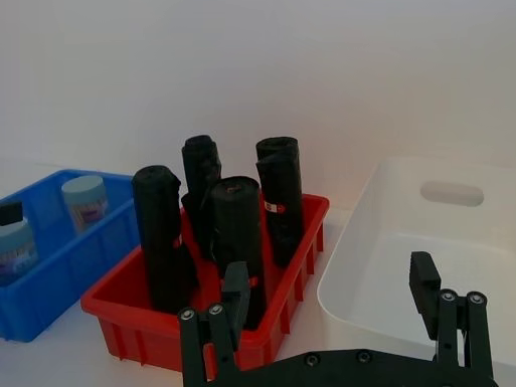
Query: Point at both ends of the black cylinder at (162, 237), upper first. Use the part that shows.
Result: (150, 166) and (175, 313)
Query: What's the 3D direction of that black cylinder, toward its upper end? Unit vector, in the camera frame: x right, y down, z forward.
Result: (-0.05, -0.87, -0.49)
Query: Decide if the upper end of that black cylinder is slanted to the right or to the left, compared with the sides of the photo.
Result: to the left
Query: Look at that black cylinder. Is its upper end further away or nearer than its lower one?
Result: nearer
